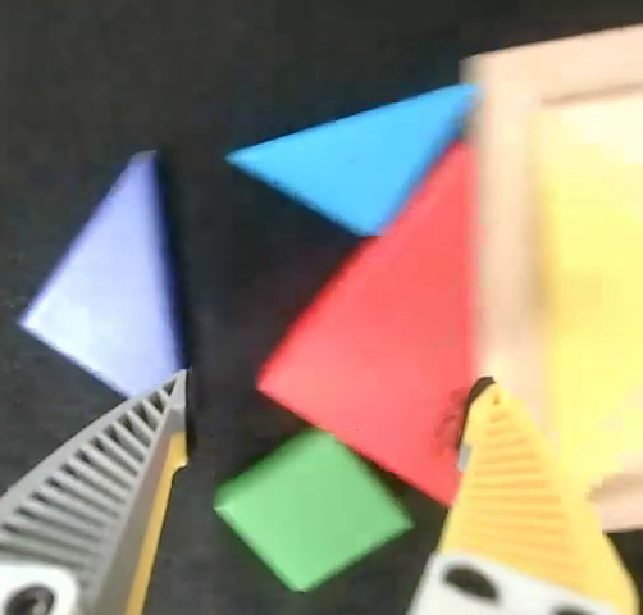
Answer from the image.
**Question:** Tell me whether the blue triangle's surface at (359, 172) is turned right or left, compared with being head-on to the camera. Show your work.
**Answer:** Normal (right, down, forward): x=0.09, y=0.44, z=-0.89
Result: right

